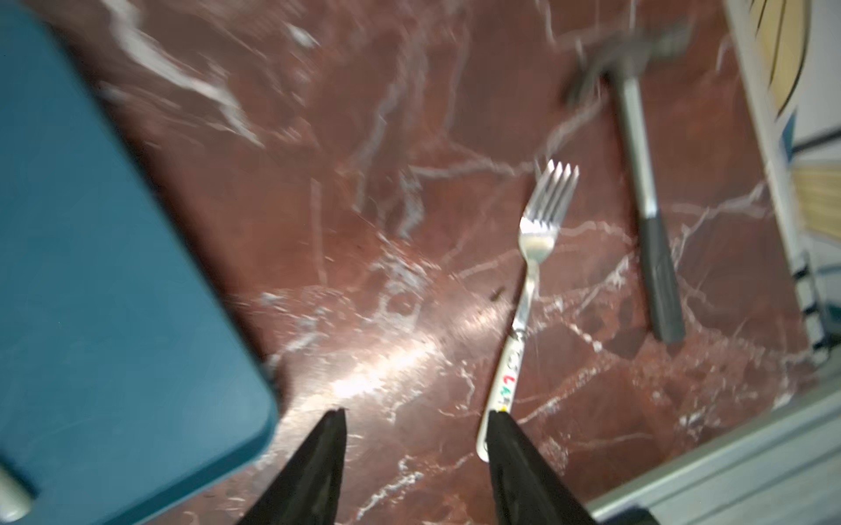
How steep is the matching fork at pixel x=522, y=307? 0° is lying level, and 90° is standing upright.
5°
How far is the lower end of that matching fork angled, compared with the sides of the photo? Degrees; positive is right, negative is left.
-13
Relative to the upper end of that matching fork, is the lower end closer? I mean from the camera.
No
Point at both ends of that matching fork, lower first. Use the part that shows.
x=486, y=461 and x=557, y=161
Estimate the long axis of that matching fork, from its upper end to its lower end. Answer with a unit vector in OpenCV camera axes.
[-0.22, 0.97, 0.07]
